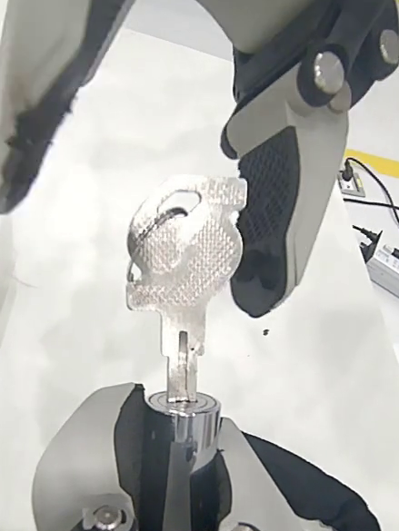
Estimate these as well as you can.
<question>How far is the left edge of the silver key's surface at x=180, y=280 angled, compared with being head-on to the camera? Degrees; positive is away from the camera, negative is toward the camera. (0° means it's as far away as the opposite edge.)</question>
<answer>-2</answer>
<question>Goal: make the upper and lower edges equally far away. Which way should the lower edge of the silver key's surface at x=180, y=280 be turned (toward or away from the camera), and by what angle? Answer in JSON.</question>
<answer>{"turn": "toward", "degrees": 2}</answer>
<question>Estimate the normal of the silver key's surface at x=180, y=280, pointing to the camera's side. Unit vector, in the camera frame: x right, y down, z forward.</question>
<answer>x=0.07, y=0.01, z=-1.00</answer>
